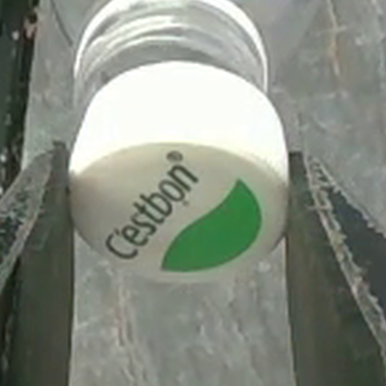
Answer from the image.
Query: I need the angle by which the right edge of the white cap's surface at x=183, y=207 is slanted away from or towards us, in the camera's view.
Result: towards us by 2°
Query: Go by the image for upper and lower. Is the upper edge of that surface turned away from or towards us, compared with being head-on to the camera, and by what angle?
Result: towards us by 44°
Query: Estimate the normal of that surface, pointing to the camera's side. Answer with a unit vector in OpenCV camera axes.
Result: (-0.02, 0.69, -0.73)
